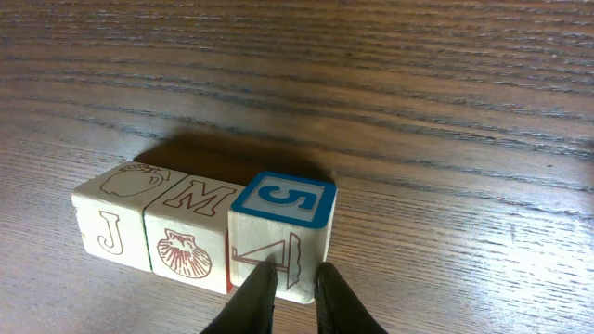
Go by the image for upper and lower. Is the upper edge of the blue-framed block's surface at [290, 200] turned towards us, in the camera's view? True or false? false
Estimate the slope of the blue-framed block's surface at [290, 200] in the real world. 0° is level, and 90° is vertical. 86 degrees
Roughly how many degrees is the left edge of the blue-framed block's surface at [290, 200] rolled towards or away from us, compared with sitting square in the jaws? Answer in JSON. {"direction": "towards", "degrees": 4}
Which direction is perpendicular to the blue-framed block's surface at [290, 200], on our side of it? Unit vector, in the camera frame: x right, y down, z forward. (0.07, -0.88, -0.48)
